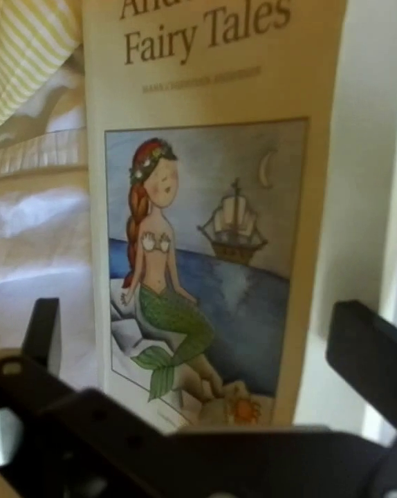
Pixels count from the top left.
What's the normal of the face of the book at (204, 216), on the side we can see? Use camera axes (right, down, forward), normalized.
(-0.66, 0.15, -0.73)

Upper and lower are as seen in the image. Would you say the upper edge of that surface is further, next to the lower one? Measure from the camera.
No.

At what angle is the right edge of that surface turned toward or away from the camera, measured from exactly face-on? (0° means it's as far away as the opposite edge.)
41° toward.

